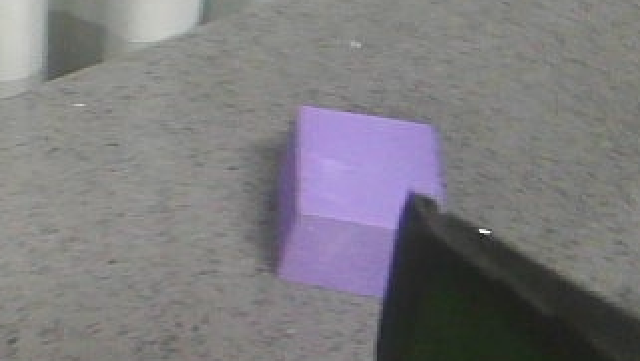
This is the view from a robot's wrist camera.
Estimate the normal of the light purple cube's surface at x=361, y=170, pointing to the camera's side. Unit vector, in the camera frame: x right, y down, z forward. (0.23, -0.55, -0.80)
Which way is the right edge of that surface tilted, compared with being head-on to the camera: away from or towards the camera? Away.
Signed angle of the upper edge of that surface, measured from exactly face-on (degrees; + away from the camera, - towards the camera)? 35
